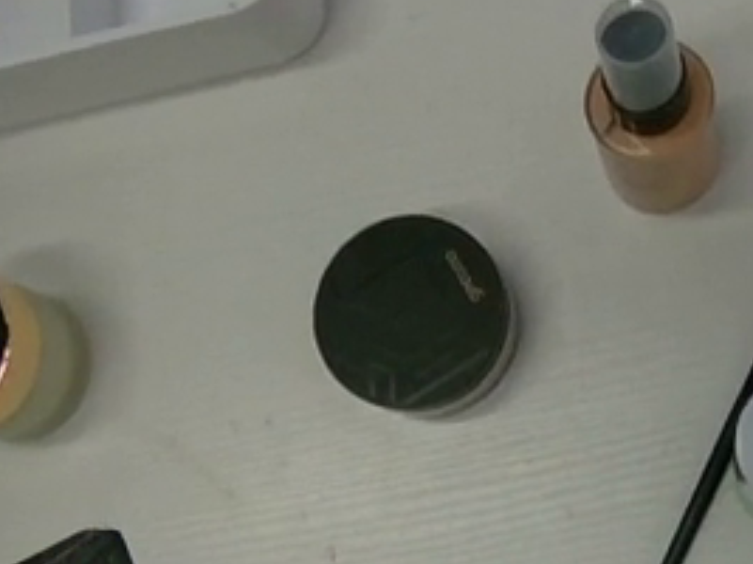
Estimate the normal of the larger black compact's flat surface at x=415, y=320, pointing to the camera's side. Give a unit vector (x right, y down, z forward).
(-0.31, -0.15, -0.94)
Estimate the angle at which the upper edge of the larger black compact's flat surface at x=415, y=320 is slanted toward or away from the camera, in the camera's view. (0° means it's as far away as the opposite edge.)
away by 7°
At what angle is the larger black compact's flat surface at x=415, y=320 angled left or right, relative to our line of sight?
left by 16°
